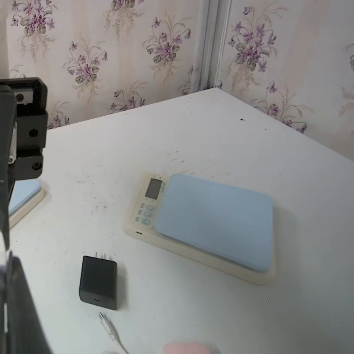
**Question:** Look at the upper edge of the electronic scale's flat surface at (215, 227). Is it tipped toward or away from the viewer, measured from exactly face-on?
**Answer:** Away.

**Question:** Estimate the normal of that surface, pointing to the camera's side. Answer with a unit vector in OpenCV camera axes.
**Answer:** x=0.10, y=-0.74, z=-0.66

